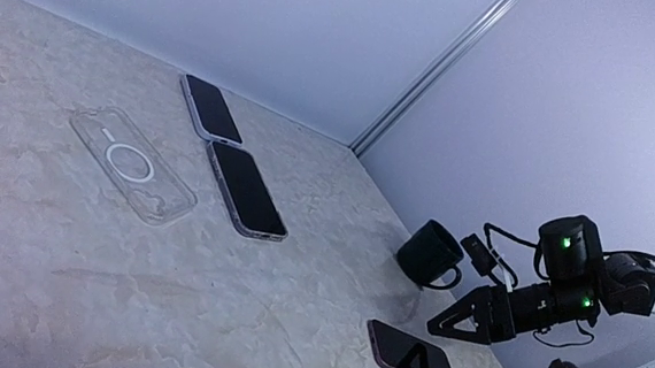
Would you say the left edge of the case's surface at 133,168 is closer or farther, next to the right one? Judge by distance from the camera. closer
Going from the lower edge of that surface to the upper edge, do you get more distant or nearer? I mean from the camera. more distant
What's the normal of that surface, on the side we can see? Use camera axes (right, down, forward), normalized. [0.66, -0.67, -0.34]
